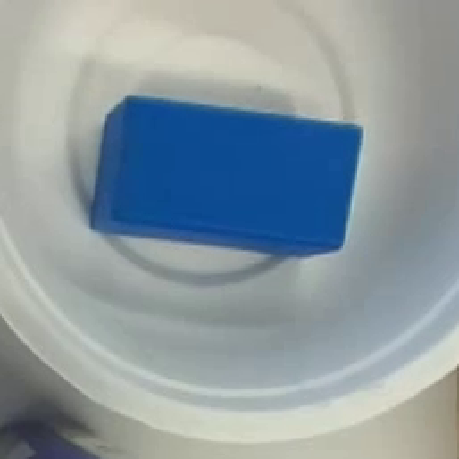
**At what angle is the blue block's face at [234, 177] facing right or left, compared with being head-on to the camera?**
Right by 13 degrees

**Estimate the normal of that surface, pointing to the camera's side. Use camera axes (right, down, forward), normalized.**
x=0.23, y=0.02, z=-0.97

